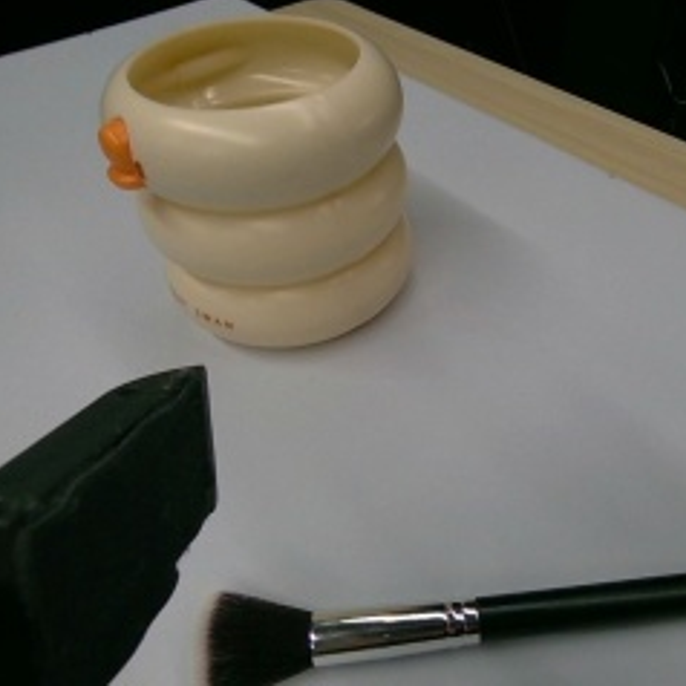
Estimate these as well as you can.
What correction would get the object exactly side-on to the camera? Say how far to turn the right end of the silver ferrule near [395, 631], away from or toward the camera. Turn it 3° away from the camera
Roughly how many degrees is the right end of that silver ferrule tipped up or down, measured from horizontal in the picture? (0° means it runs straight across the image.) 7° up
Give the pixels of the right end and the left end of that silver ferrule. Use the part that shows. [478, 621] and [309, 642]
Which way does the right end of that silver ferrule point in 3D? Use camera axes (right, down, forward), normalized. (0.99, -0.09, -0.09)
